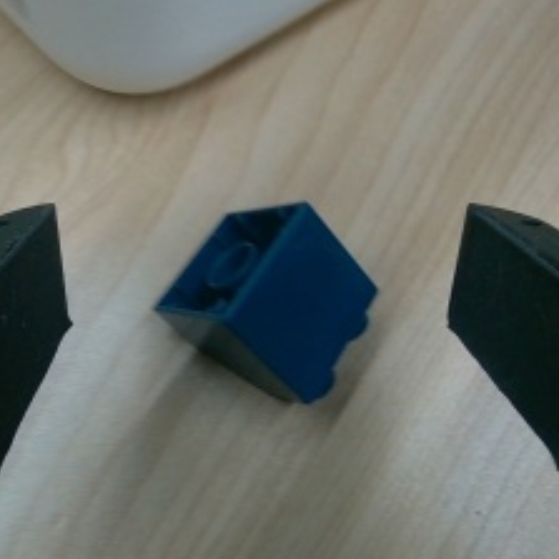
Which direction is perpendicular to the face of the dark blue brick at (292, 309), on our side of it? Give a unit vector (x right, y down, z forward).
(0.52, 0.03, -0.85)
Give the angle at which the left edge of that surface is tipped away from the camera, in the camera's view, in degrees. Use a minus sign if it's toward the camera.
-33
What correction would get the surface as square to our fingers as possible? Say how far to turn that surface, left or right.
Turn it left by 27°
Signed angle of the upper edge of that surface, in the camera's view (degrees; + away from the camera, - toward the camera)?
-5
